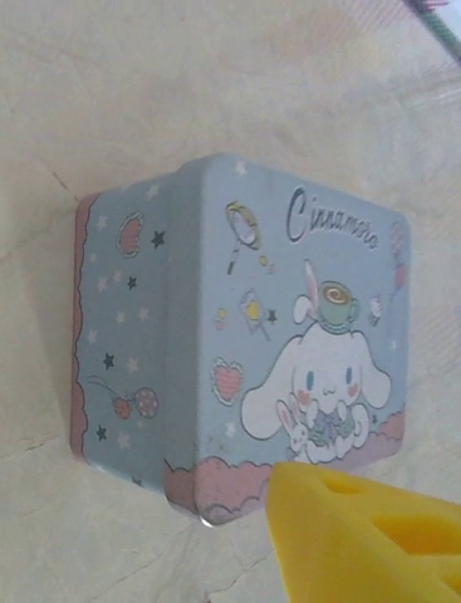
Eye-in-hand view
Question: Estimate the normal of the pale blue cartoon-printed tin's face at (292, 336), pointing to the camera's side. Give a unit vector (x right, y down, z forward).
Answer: [0.80, 0.01, -0.60]

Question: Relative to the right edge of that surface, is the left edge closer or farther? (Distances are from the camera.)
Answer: Closer

